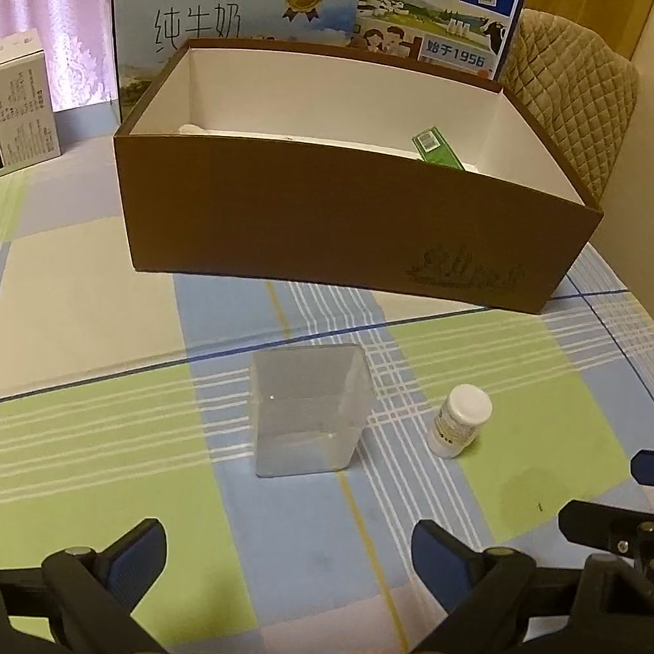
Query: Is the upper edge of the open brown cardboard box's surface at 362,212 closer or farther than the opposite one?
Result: closer
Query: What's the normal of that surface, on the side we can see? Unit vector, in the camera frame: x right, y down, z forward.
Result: (0.01, 0.77, -0.64)
